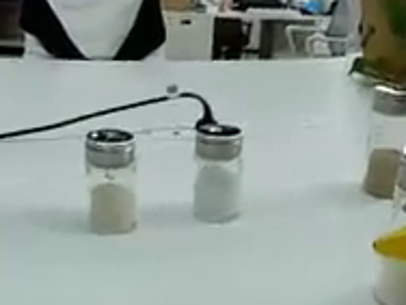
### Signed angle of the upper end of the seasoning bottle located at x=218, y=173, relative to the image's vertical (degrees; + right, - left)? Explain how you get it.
Ends: upper x=220, y=124; lower x=217, y=222
Result: 2

